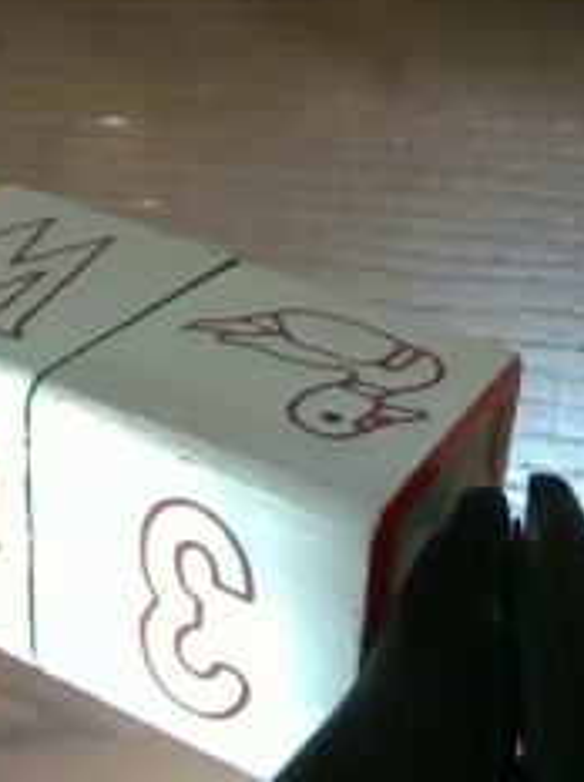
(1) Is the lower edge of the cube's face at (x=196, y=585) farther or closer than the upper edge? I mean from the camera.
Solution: farther
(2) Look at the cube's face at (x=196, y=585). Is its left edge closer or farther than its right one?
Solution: farther
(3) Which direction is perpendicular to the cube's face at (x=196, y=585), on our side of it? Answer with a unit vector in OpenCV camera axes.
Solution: [-0.48, 0.41, -0.78]
